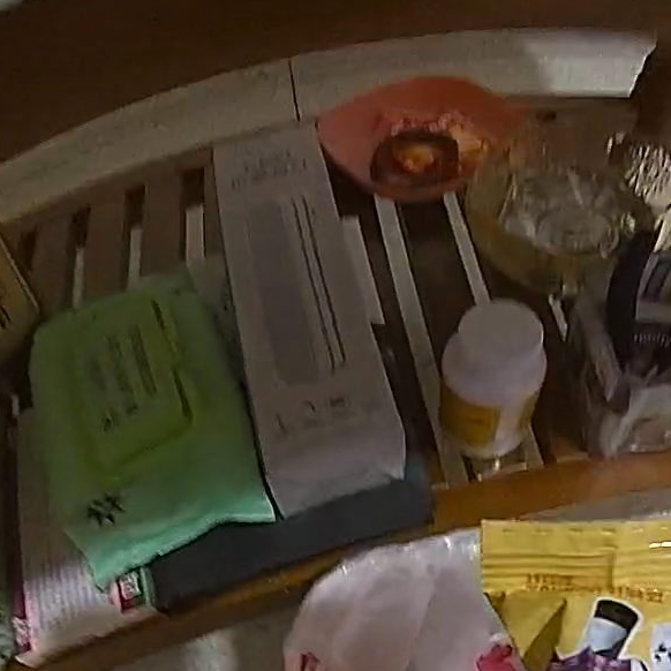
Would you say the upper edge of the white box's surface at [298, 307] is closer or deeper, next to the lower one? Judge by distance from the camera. Deeper
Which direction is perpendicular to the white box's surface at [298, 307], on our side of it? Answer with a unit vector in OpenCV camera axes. x=-0.05, y=-0.60, z=-0.80
